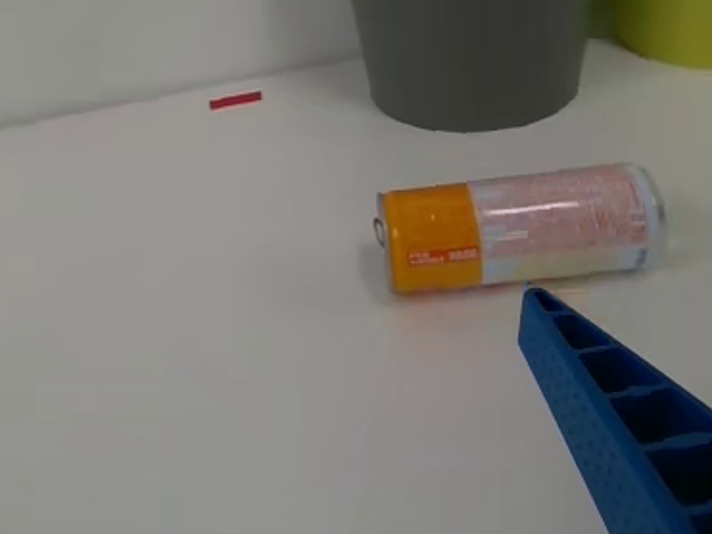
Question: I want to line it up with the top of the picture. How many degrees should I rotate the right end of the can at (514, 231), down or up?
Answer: turn it 7 degrees down

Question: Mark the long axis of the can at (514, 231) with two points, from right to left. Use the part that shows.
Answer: (665, 211) and (377, 248)

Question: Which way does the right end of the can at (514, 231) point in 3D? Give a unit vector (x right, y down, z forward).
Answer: (0.99, -0.14, 0.00)

